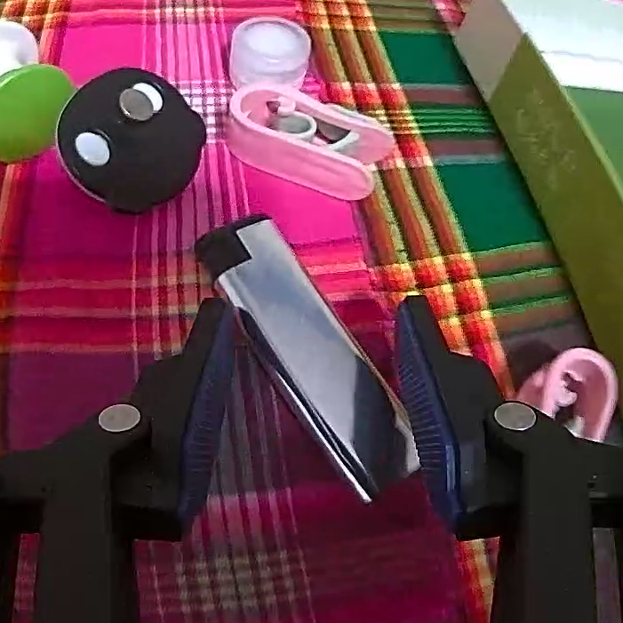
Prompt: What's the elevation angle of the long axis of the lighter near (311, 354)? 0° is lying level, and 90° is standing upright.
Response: 2°

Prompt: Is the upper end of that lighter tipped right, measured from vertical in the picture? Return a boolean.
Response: false

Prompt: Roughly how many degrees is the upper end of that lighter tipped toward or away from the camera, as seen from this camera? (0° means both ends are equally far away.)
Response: away by 11°

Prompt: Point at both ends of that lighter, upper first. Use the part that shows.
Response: (225, 222) and (400, 482)

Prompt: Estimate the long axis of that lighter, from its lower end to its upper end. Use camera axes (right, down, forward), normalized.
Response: [-0.54, -0.81, 0.23]

